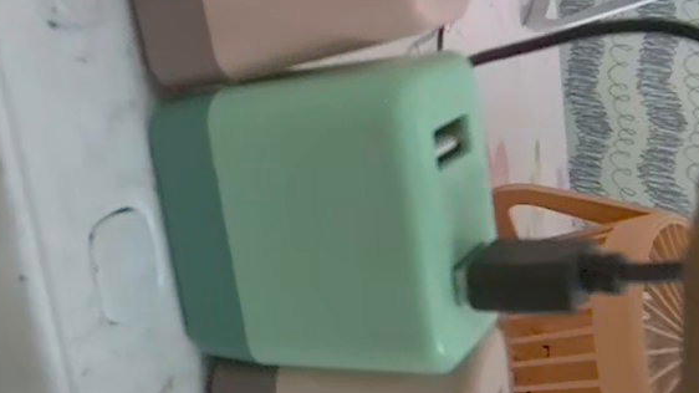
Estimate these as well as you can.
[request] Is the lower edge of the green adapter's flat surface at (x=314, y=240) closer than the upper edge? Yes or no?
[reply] no
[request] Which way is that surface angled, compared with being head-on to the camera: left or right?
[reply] left
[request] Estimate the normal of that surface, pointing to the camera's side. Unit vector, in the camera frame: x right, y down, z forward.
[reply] (-0.40, 0.27, -0.88)
